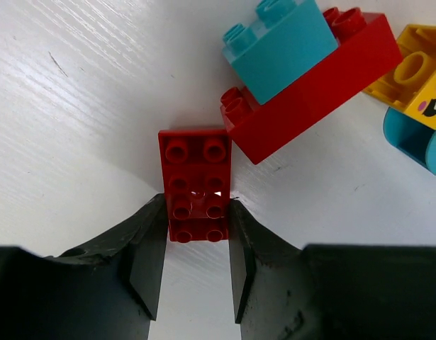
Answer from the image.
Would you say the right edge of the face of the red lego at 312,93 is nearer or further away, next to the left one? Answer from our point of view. Further away
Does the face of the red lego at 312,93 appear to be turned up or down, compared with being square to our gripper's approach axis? Up
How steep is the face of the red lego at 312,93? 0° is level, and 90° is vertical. 0 degrees
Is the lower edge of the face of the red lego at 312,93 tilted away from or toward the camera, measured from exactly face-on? Away from the camera
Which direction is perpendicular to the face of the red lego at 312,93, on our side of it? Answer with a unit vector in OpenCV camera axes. [0.08, 0.50, -0.86]
